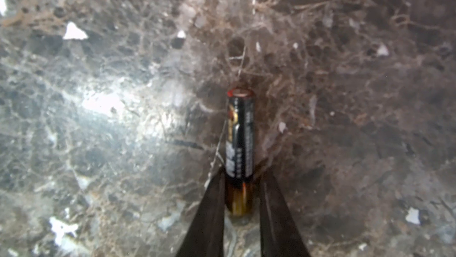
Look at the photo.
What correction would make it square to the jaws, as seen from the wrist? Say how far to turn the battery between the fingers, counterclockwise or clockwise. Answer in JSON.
{"turn": "counterclockwise", "degrees": 1}
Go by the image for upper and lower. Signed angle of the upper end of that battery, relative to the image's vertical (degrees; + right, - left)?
0
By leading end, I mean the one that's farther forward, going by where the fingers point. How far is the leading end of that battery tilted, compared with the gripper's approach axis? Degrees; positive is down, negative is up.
-69
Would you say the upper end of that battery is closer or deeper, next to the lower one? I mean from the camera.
closer
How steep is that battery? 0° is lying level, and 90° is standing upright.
6 degrees
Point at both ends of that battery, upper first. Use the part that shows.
239,87 and 239,215
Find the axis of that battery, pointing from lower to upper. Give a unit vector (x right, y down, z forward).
[-0.01, -0.93, -0.38]
